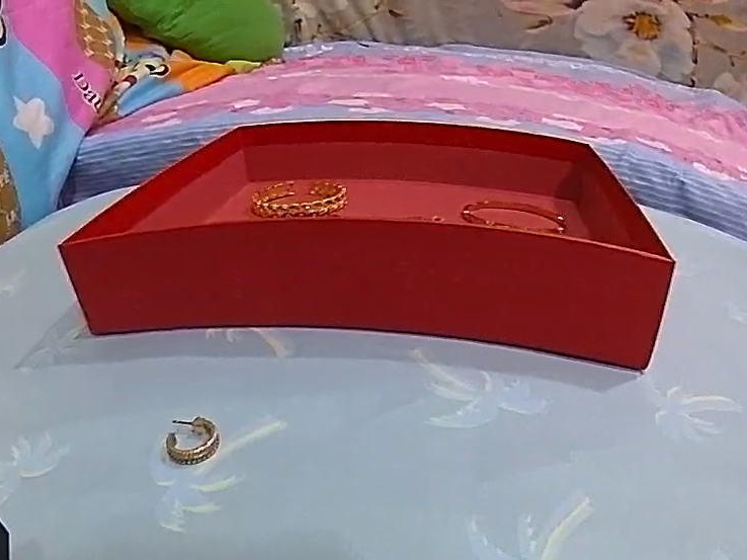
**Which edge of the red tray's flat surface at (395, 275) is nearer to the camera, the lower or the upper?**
upper

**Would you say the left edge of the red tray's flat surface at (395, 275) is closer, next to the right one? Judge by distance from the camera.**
no

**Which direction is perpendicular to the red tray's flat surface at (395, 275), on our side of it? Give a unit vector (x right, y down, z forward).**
[-0.16, 0.45, -0.88]

